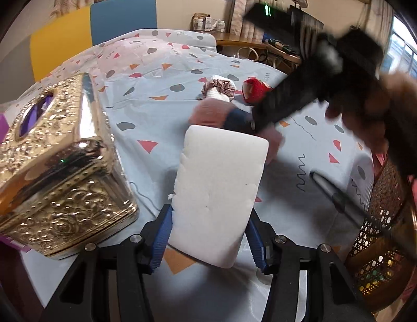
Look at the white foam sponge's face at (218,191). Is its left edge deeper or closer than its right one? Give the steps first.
Normal (right, down, forward): (-0.26, -0.08, -0.96)
Result: deeper
